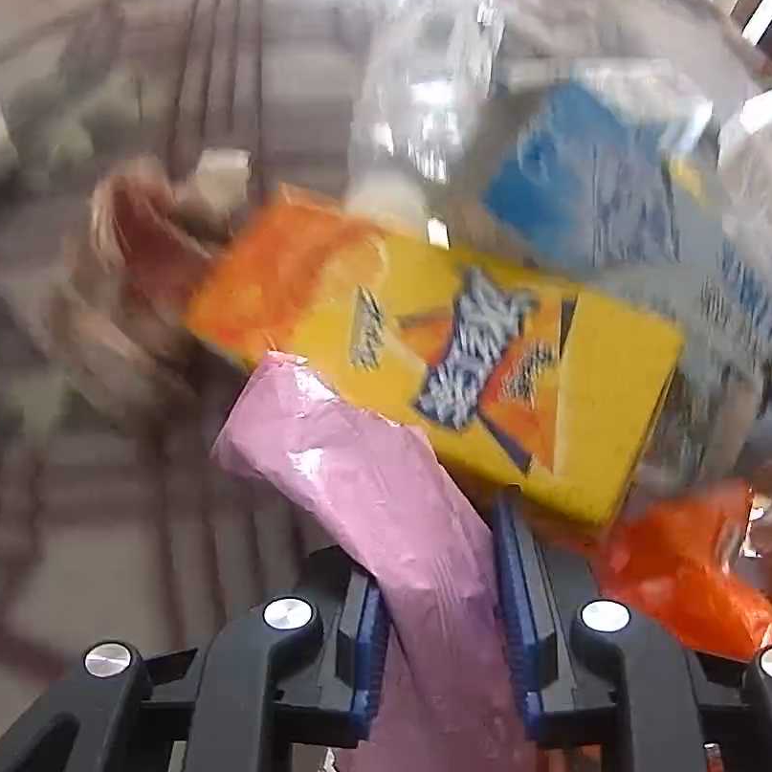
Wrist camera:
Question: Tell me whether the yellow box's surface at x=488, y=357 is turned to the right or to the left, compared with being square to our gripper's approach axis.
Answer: To the left.

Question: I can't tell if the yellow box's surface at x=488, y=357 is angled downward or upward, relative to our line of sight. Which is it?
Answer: Upward.

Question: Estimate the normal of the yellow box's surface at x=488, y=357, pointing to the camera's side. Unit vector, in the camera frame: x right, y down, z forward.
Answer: [-0.21, -0.36, -0.91]

